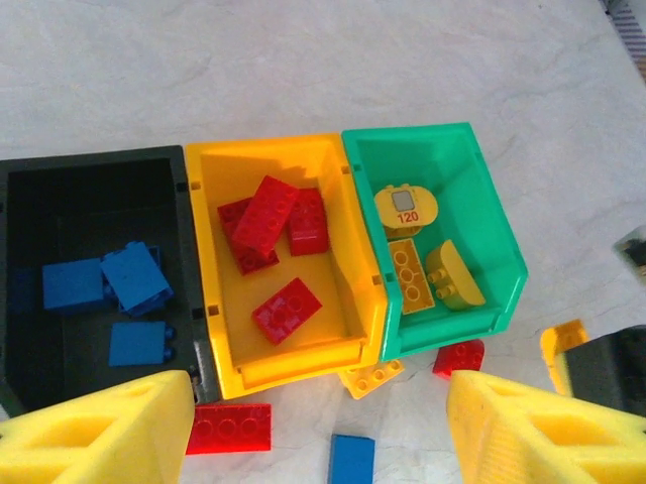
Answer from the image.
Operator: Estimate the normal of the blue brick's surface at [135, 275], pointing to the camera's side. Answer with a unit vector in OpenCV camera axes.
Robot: (0.22, -0.33, -0.92)
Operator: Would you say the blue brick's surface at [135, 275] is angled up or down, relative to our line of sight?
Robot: Up
